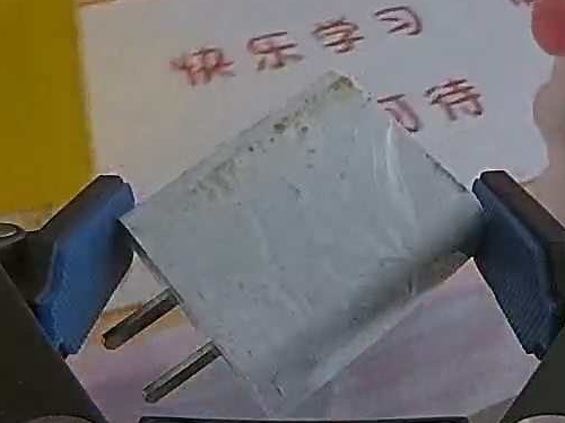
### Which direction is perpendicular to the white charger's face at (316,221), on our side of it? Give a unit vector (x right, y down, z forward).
x=0.06, y=-0.36, z=-0.93

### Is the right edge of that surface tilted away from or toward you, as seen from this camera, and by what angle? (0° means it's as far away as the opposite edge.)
away from me by 6°

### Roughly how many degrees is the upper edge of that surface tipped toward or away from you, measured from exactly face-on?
away from me by 21°

